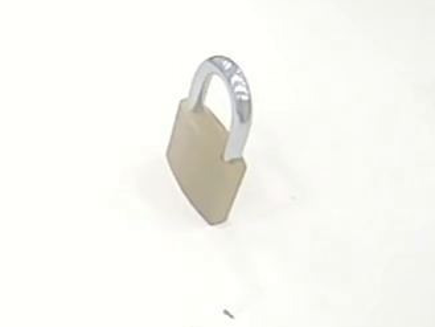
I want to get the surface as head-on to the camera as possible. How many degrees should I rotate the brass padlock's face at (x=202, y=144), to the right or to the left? Turn it 57° right.
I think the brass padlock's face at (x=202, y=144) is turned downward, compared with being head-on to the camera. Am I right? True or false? True.
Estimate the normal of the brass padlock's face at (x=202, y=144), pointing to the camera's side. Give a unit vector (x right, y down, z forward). x=-0.81, y=0.21, z=-0.55
